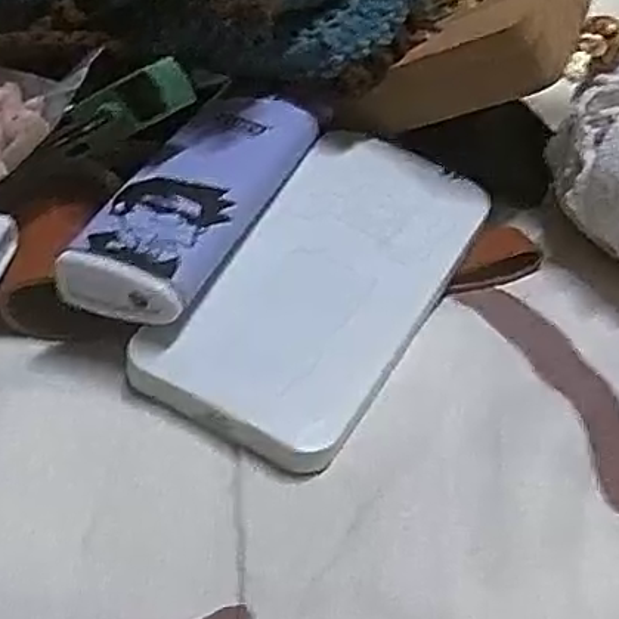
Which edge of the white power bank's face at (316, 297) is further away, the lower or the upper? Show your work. Normal (right, down, forward): x=0.19, y=-0.63, z=-0.75
Result: upper
